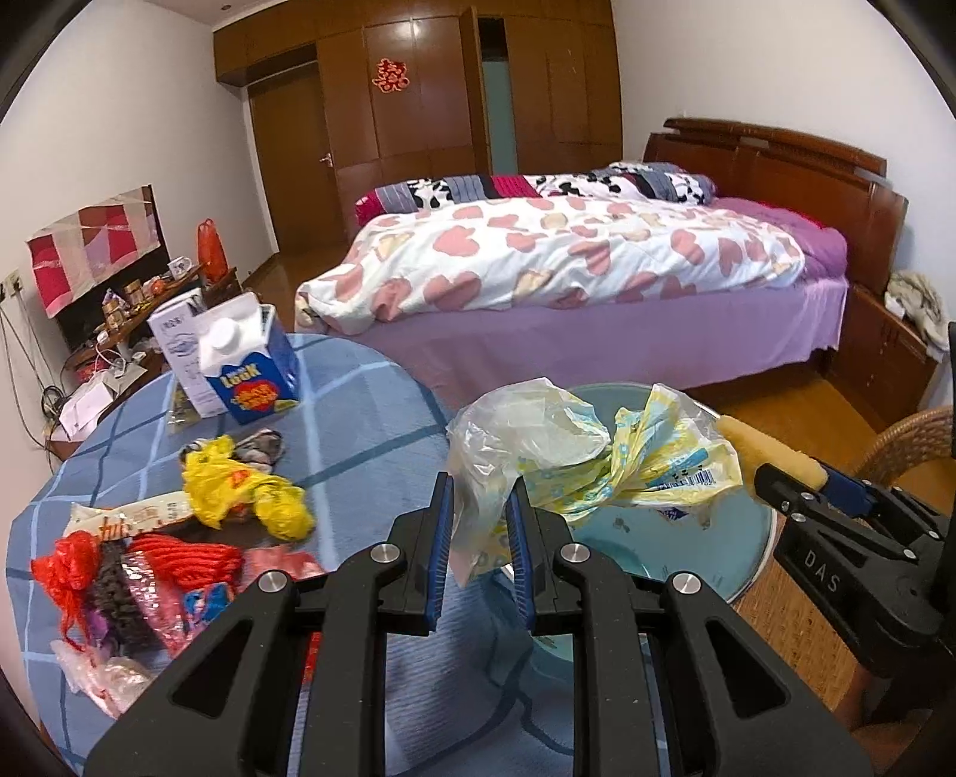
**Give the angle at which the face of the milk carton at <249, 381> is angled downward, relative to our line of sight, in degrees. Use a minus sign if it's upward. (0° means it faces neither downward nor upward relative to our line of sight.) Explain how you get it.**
Normal (right, down, forward): [0.36, 0.62, -0.69]
Result: 38

